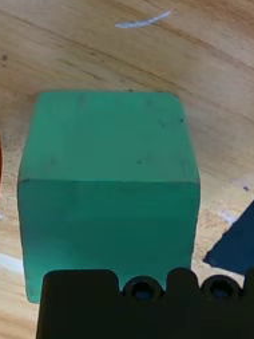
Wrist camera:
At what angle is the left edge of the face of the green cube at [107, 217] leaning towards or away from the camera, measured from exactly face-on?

0°

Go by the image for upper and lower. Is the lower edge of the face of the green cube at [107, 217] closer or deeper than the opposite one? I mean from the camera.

Deeper

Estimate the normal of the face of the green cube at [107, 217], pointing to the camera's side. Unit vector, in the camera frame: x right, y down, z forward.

(0.03, 0.52, -0.85)

